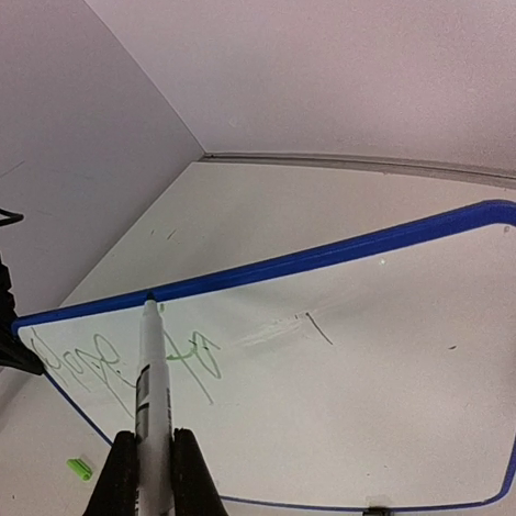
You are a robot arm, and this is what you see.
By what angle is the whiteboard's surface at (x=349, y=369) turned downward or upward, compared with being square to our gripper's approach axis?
10° downward
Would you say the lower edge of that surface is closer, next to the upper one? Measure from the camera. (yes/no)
No
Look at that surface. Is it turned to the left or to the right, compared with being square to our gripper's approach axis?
To the left
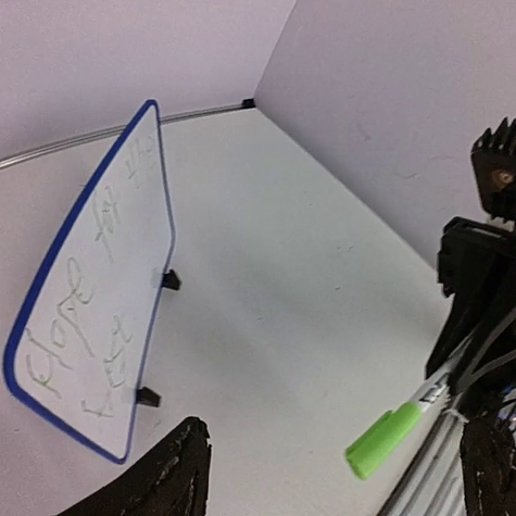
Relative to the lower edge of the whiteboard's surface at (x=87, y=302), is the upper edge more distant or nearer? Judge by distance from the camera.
Nearer
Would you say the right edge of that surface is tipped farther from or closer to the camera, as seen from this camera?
Farther from the camera
